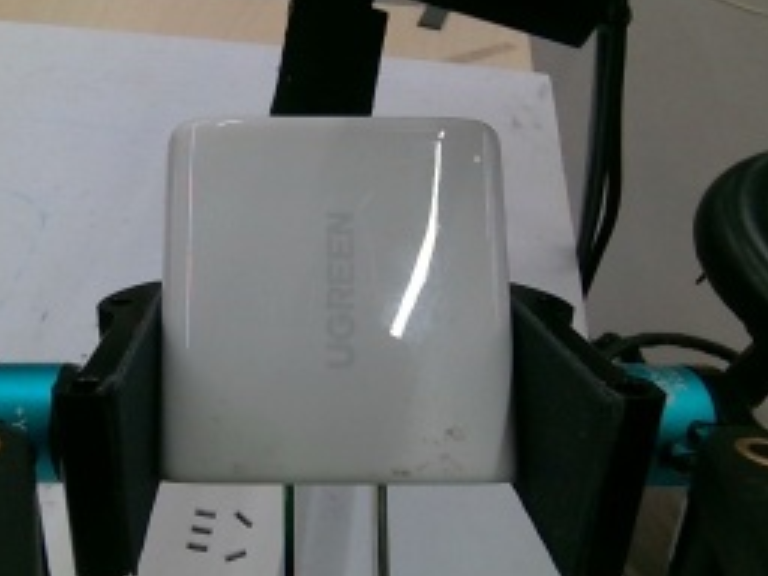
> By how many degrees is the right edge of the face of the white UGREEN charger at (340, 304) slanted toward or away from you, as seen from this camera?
4° away
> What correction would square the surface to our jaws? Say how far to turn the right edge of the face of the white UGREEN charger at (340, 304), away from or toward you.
turn it 2° away from me
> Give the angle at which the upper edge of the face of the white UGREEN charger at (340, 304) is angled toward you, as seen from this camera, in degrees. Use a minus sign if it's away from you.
-8
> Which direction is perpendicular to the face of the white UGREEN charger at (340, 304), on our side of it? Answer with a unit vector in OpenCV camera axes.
x=0.13, y=-0.16, z=-0.98
